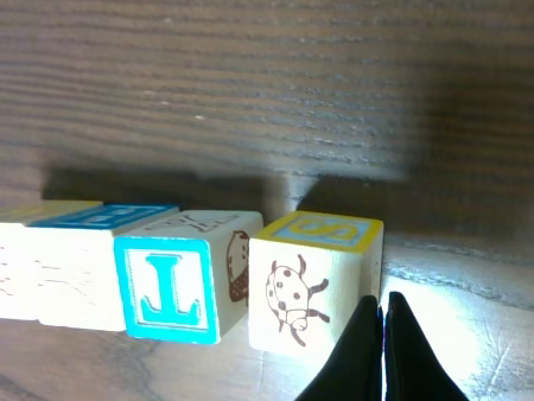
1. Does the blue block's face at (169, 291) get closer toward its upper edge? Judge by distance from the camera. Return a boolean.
true
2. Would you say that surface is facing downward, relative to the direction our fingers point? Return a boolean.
false
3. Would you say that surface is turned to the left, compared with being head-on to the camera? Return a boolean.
true
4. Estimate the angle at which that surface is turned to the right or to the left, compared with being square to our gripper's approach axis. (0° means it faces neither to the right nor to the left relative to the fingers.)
left by 10°
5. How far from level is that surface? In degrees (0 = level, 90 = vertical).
1°
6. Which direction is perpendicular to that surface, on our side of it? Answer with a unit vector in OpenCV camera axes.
(-0.43, 0.19, -0.88)
